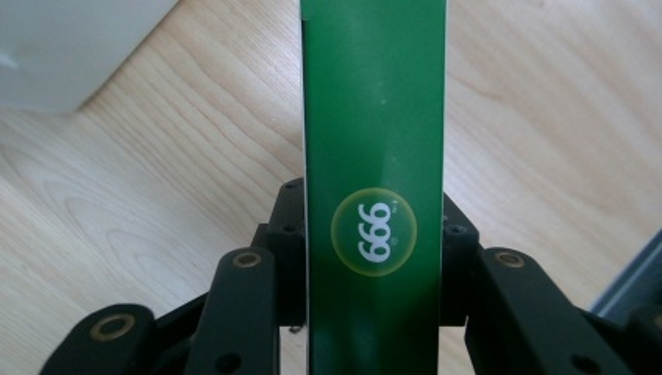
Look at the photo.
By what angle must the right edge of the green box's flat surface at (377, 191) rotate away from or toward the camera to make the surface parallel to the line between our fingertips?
turn it 1° away from the camera
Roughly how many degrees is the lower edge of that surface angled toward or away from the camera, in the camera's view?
7° away
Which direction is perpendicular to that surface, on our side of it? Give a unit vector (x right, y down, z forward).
(-0.01, 0.10, -0.99)
